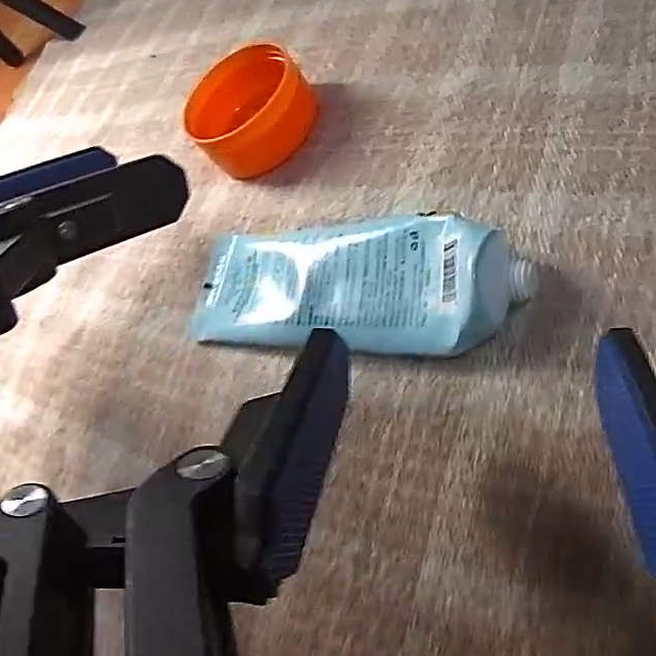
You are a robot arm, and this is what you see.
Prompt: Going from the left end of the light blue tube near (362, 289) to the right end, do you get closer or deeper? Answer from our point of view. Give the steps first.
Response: Ends: right (536, 278); left (188, 293)
Axis, left to right (right, down, forward): [0.79, 0.00, -0.62]
Result: closer

